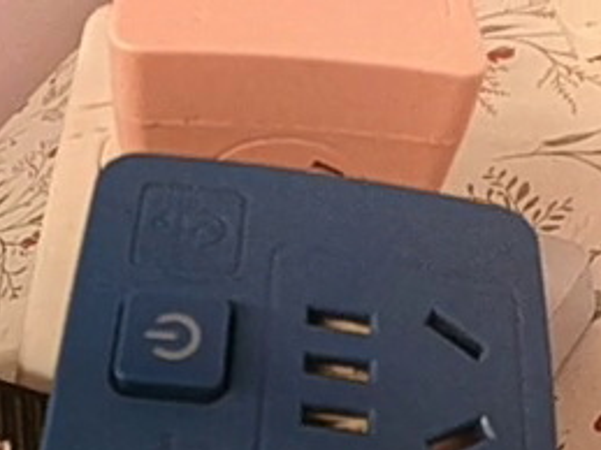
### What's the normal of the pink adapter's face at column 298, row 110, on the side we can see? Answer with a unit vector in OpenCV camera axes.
x=-0.06, y=0.75, z=-0.66

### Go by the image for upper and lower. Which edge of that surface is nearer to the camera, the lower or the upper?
Upper.

